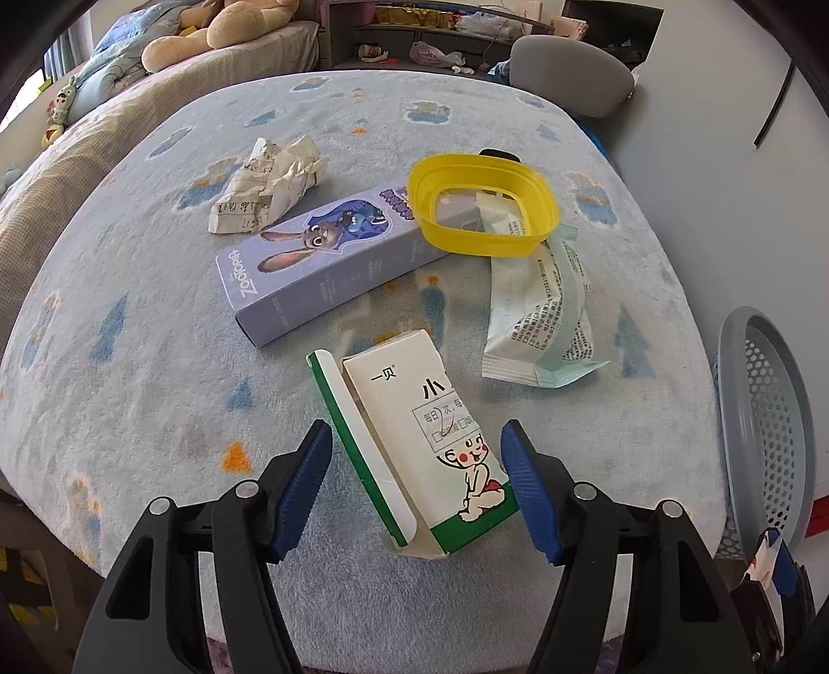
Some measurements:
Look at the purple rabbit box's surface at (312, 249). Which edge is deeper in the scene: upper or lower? Upper.
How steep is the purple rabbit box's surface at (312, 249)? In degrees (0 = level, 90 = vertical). 0°.
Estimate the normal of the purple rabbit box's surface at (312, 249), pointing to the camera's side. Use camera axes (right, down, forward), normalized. x=0.09, y=-0.49, z=-0.87
